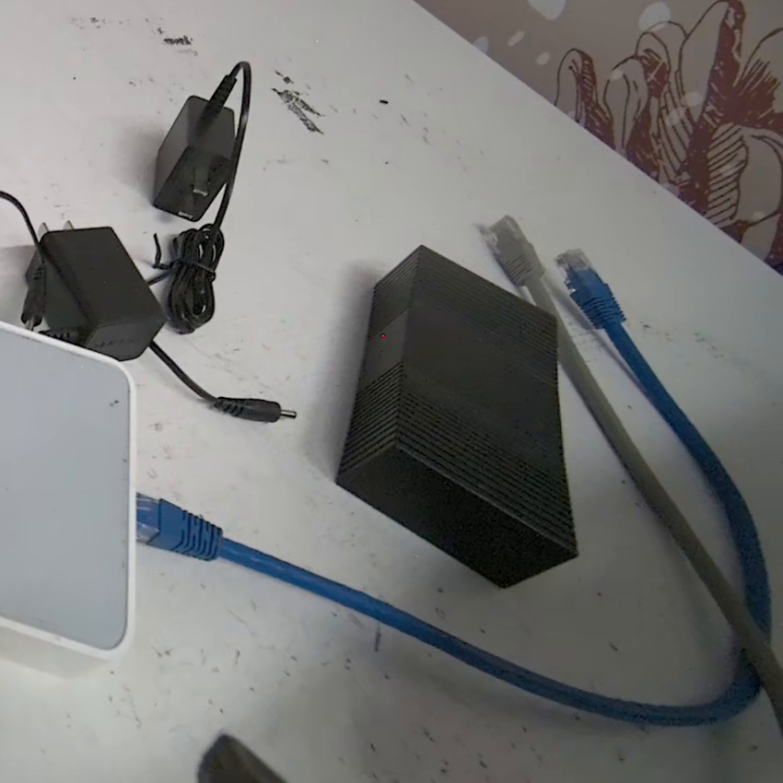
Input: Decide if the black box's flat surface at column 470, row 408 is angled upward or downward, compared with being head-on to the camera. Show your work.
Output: Normal (right, down, forward): x=0.64, y=-0.58, z=-0.51
Result: up
